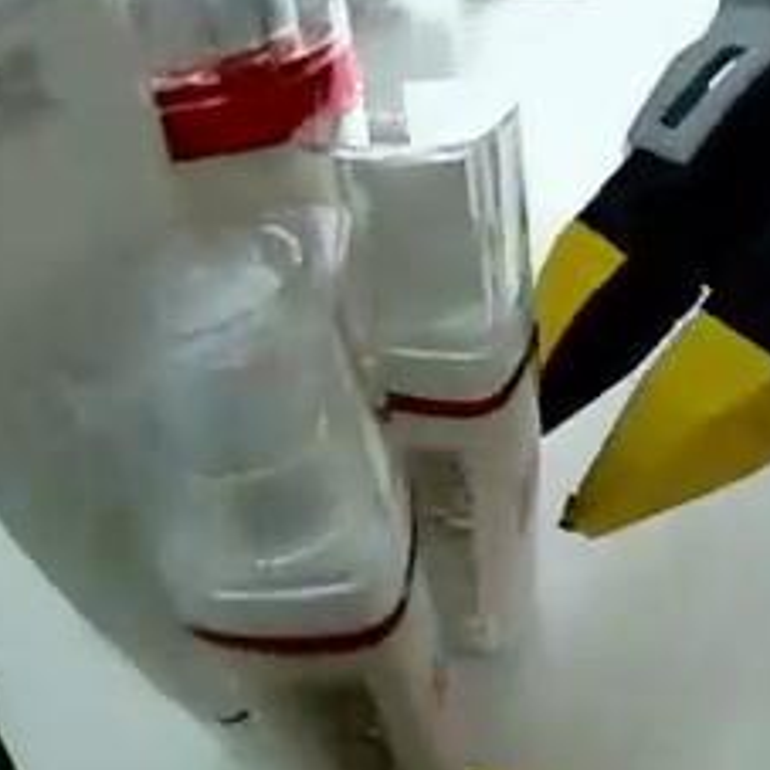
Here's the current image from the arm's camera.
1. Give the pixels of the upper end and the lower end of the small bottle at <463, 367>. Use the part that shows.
<434, 83> and <486, 652>
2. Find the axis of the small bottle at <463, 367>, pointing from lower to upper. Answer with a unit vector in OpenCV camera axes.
(-0.14, -0.80, -0.59)
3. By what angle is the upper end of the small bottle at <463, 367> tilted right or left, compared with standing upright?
0°
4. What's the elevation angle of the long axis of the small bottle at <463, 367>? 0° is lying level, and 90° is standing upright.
87°
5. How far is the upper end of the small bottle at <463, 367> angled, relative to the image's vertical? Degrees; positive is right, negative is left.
-5
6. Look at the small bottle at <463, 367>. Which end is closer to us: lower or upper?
The upper end
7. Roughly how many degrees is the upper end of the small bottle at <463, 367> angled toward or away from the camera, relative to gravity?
Away from the camera by 3°
